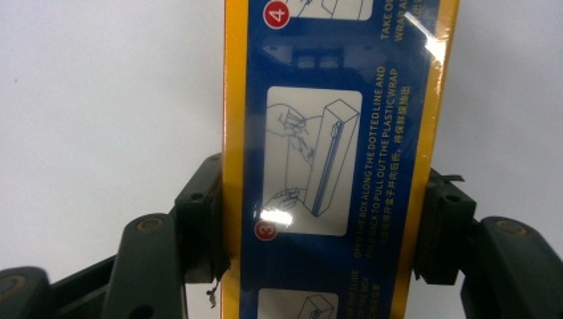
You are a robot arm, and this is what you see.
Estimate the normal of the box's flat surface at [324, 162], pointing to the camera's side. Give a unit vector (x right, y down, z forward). x=-0.05, y=0.21, z=-0.98
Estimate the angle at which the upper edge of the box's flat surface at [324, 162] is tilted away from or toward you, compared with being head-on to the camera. toward me by 13°
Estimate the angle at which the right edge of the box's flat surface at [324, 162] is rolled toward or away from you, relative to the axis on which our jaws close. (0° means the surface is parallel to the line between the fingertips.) toward me by 3°
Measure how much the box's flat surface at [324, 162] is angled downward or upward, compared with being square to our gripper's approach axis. upward by 6°
